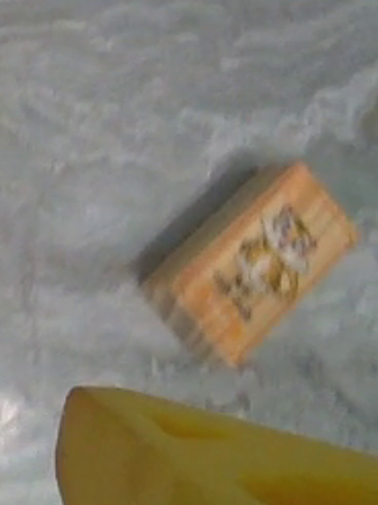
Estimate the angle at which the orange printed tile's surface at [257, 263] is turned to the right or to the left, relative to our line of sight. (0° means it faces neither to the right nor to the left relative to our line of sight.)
to the right by 40°
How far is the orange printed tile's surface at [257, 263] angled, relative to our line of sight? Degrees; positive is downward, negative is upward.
-4
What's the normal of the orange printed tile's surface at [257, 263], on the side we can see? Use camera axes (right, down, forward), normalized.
[0.60, -0.07, -0.80]
